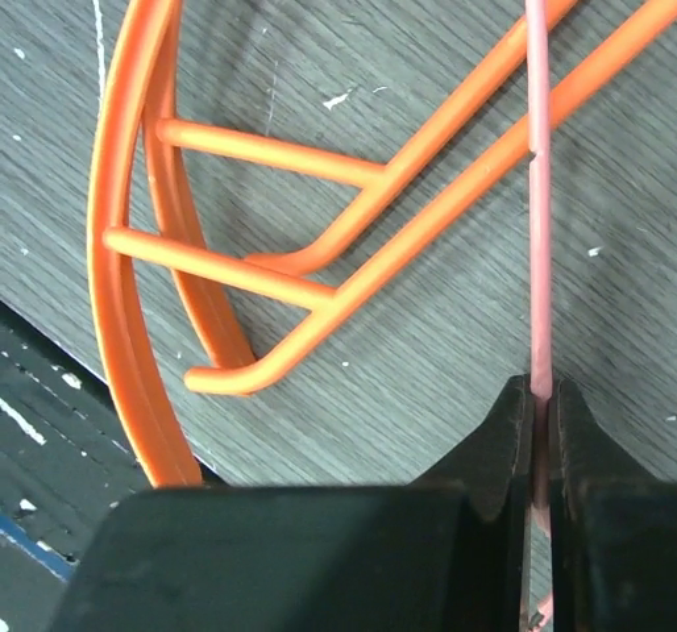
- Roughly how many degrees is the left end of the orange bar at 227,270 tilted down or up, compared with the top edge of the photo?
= 16° up
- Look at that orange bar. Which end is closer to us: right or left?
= Right
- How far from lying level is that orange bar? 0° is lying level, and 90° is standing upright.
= 3°
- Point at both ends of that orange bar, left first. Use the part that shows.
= 103,234 and 332,301
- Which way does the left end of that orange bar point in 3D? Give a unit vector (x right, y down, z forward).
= (-0.90, -0.28, 0.35)
